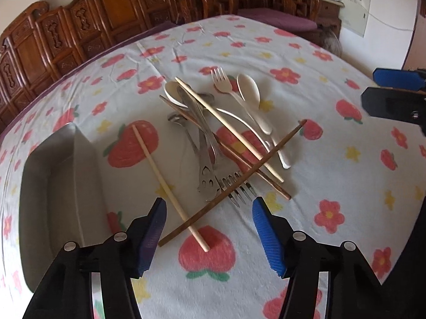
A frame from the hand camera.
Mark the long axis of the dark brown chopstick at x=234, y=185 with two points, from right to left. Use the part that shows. x=306, y=119 and x=158, y=245
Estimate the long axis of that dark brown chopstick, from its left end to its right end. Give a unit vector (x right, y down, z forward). (0.77, -0.61, 0.20)
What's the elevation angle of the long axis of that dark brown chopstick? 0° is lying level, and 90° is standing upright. 5°.
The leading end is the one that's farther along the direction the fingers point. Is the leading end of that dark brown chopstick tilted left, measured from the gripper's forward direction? Nope.
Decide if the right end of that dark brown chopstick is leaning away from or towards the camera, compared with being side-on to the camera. Away.
